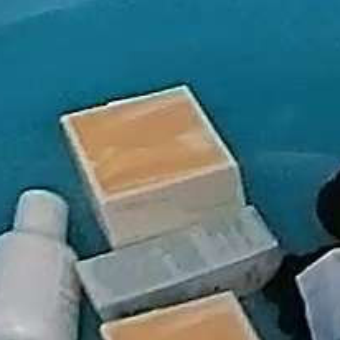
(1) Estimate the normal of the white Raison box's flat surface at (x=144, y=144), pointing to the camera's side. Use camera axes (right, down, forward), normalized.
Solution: [-0.11, -0.67, -0.74]
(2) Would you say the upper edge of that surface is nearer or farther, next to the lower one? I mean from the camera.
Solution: Farther.
